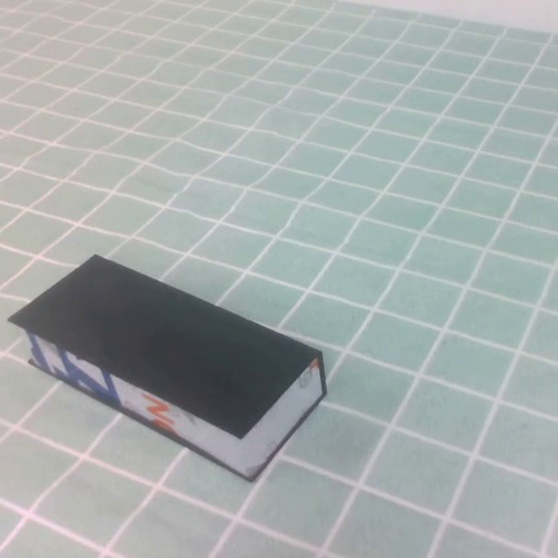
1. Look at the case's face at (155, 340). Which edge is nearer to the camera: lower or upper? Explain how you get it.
Normal (right, down, forward): (-0.13, -0.71, -0.69)
Result: Lower.
